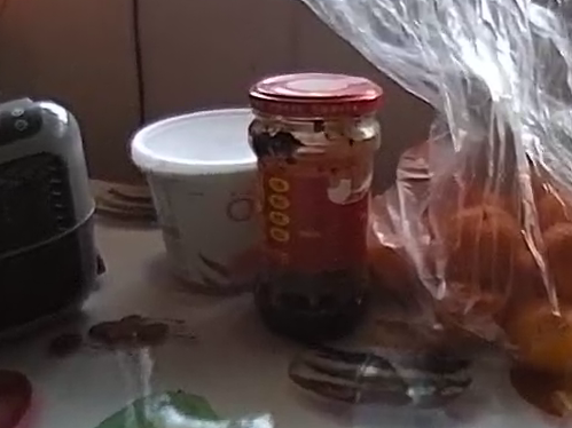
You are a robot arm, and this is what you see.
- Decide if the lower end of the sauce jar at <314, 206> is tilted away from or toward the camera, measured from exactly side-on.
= away
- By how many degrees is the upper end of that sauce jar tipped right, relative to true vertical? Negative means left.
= 3
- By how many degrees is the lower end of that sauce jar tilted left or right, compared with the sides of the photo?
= 3° left
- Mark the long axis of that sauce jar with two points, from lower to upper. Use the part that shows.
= <307, 340> and <322, 73>
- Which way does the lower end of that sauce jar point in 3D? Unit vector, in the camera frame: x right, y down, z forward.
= [-0.02, 0.92, 0.39]
